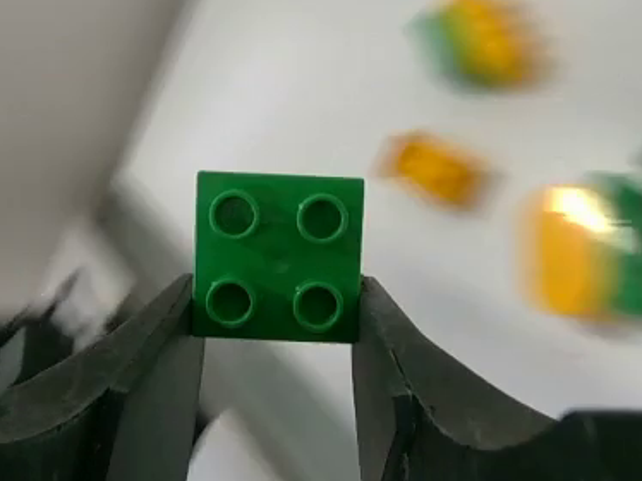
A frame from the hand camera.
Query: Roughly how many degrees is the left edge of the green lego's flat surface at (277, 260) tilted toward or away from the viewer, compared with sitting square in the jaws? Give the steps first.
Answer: Normal (right, down, forward): (-0.02, -0.05, -1.00)
Line between the fingertips: (1.00, 0.00, 0.02)
Result: Away by 2 degrees.
